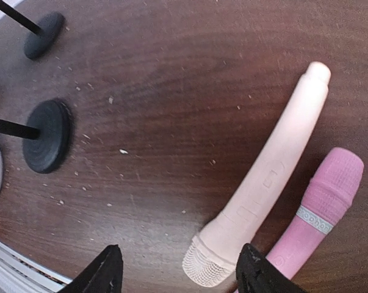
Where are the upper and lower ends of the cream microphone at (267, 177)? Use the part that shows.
(322, 63) and (191, 279)
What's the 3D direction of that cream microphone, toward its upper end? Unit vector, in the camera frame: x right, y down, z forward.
(0.57, -0.82, 0.09)
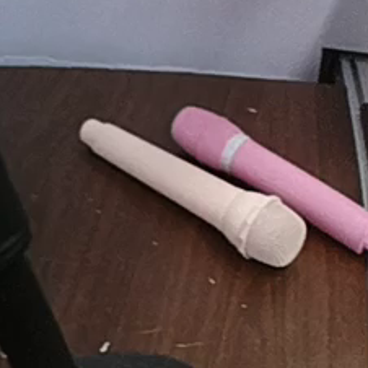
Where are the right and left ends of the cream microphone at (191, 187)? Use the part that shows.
(301, 248) and (81, 128)
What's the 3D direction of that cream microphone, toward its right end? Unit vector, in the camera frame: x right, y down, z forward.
(0.72, 0.38, -0.58)
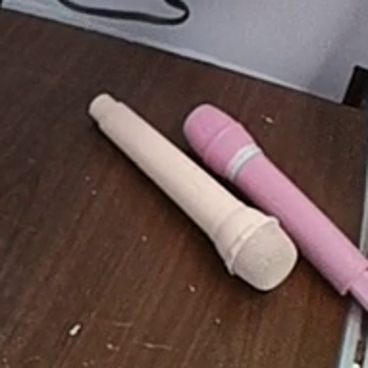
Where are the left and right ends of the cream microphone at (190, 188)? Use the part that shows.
(91, 102) and (287, 276)
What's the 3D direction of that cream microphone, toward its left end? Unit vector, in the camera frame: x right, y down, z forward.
(-0.63, -0.54, 0.55)
